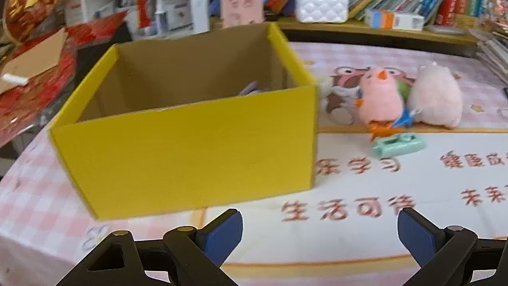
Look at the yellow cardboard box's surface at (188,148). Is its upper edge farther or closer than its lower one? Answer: closer
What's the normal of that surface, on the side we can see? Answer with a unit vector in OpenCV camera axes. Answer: x=0.13, y=0.60, z=-0.79
